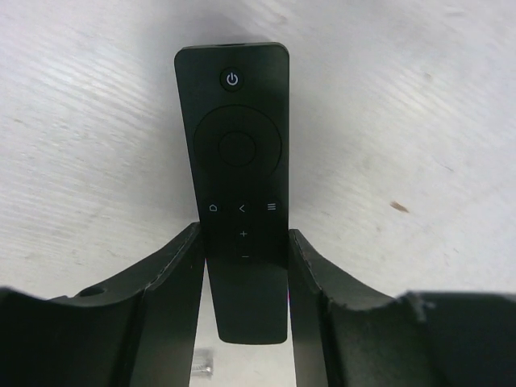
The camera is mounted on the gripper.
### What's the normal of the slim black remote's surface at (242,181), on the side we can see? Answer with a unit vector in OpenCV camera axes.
x=-0.02, y=0.49, z=-0.87

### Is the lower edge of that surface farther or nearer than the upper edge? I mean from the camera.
Farther

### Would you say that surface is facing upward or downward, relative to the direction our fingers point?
Up

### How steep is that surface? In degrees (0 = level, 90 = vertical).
9 degrees

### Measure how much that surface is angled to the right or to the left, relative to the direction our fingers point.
0 degrees

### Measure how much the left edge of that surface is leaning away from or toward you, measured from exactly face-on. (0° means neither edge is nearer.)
4 degrees away

